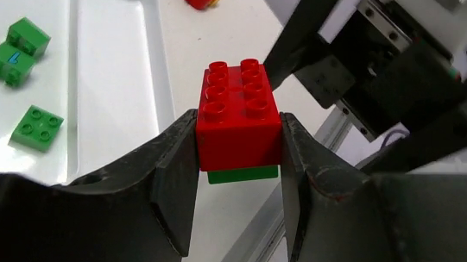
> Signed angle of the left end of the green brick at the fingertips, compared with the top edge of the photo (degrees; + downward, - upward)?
6
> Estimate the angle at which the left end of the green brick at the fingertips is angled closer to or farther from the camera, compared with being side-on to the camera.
farther by 3 degrees
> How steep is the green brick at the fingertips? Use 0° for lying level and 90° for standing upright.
43 degrees
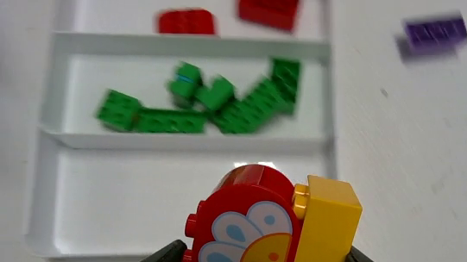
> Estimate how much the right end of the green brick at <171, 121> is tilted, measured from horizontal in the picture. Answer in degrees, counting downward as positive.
3
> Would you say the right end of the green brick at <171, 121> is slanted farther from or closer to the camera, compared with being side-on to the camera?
closer
